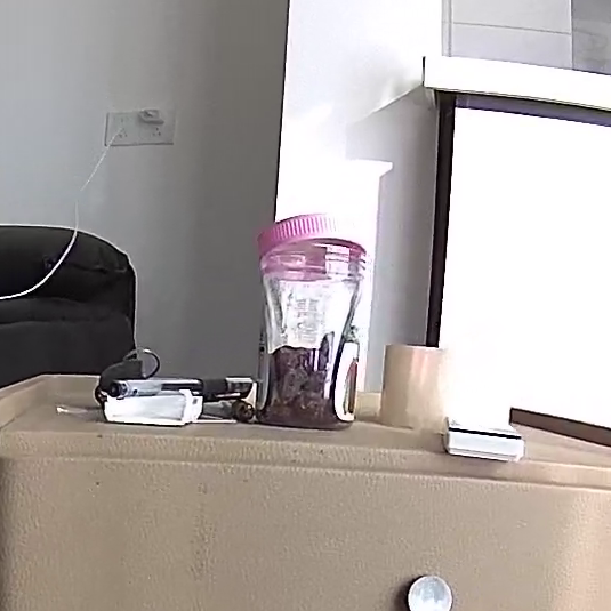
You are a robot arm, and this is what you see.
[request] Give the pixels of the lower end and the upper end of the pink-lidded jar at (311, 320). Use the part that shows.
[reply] (307, 428) and (314, 213)
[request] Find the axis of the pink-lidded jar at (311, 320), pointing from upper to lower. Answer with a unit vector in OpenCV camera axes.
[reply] x=-0.04, y=0.95, z=-0.31
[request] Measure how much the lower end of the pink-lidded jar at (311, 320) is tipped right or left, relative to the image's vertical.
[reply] 2° left
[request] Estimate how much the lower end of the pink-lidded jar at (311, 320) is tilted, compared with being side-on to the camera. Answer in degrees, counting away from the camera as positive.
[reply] -17
